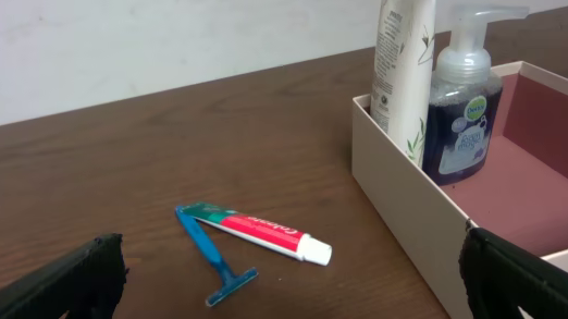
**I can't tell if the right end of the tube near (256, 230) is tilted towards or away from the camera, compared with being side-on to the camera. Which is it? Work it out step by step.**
Ends: right (330, 257); left (183, 204)
Axis, left to right (right, down, forward): [0.88, 0.21, -0.44]
Result: Towards the camera

